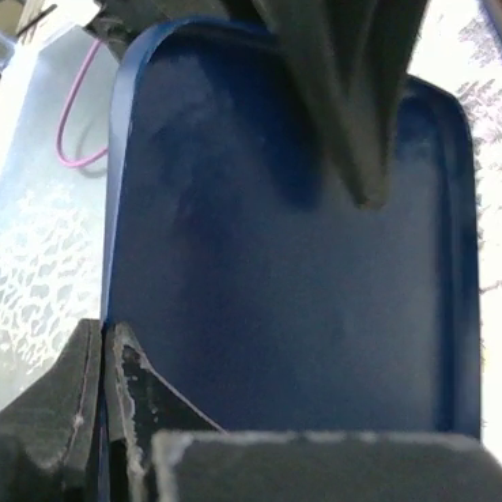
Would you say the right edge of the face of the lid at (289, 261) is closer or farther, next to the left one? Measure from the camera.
farther
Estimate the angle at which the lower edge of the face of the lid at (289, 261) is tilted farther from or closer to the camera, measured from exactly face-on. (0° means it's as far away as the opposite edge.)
closer by 3 deg
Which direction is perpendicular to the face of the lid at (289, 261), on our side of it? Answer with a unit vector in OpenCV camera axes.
x=0.64, y=-0.05, z=-0.77
